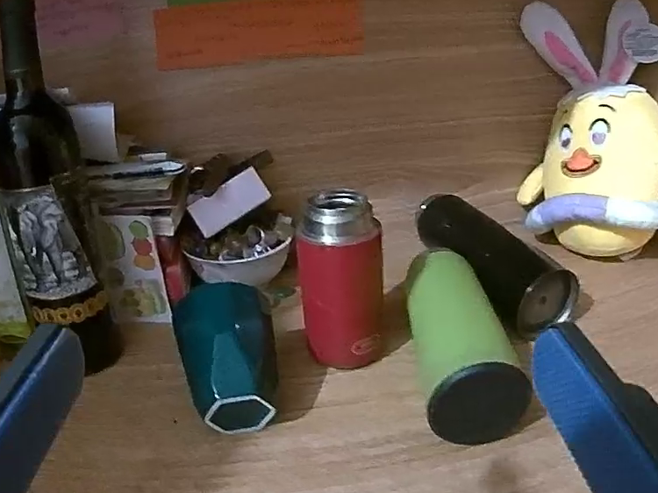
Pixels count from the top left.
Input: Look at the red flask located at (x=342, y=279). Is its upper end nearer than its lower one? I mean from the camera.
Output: yes
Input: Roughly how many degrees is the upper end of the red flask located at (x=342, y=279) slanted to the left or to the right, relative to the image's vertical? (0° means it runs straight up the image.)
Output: to the left by 5°
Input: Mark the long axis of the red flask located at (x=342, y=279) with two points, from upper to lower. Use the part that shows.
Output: (x=334, y=190) and (x=349, y=367)
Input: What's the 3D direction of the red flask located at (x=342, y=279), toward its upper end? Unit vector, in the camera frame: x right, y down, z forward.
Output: (-0.09, -0.94, -0.34)
